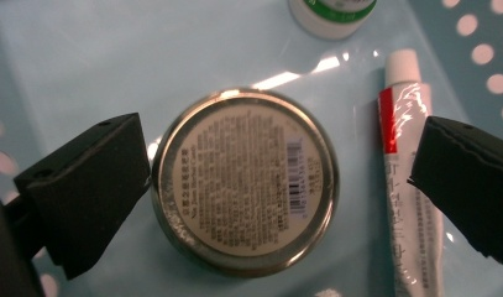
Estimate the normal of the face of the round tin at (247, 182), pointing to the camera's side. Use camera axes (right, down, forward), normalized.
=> (0.08, -0.09, -0.99)
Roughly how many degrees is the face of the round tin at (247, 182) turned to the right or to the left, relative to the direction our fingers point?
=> Right by 7 deg
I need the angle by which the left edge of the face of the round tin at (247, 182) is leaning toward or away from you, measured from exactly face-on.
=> Toward by 4 deg
